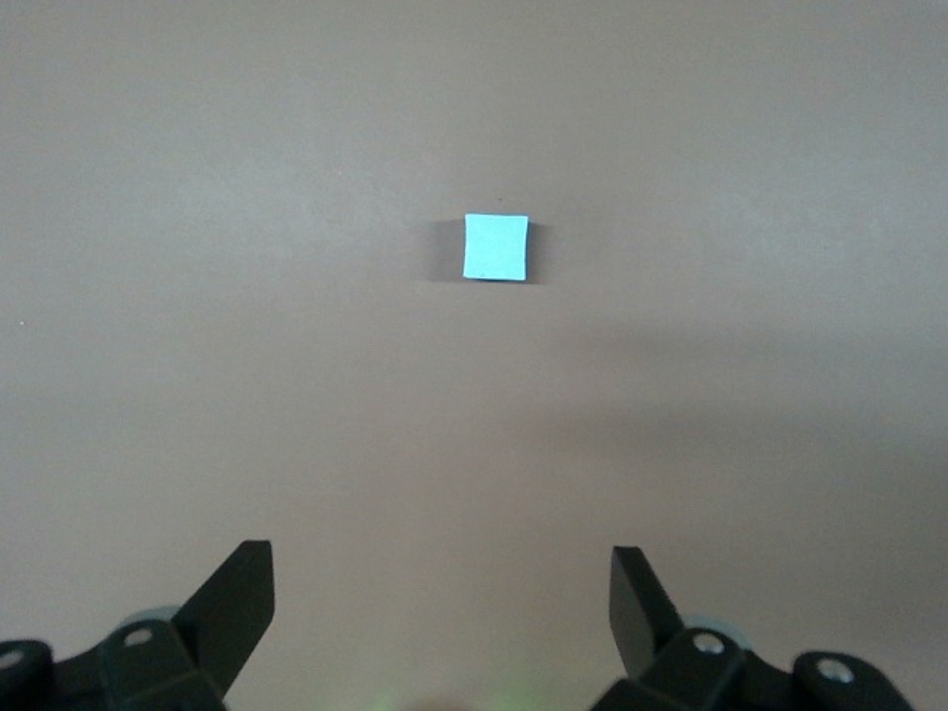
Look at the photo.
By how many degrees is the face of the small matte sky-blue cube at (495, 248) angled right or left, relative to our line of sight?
Right by 2 degrees
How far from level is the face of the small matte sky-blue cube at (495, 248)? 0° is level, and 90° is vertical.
2 degrees
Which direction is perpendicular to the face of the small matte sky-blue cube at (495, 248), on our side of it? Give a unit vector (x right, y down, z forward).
x=-0.01, y=0.10, z=-0.99
